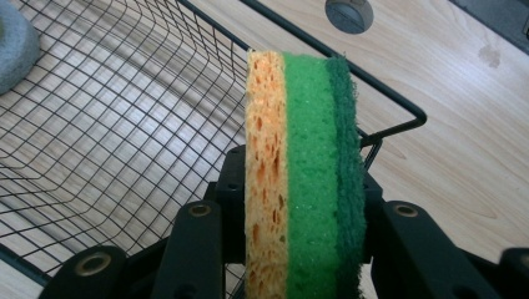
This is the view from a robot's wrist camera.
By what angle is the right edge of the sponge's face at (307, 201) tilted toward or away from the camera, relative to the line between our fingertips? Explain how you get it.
Normal (right, down, forward): [-0.01, -0.17, -0.99]
Line between the fingertips: [1.00, 0.01, 0.01]
Result: 1 degree toward
